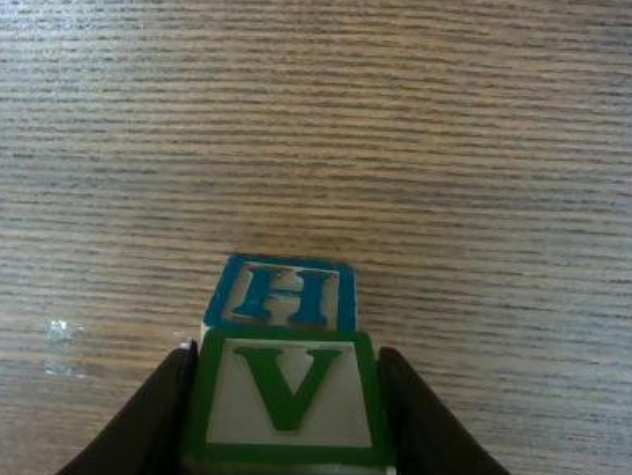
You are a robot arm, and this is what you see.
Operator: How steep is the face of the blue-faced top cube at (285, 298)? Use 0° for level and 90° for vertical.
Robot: 89 degrees
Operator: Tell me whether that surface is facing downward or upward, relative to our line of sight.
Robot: up
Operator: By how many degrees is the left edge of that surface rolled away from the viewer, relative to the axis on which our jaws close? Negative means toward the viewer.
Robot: -4
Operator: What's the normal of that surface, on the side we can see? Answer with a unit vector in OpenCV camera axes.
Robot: (0.10, -0.90, -0.42)
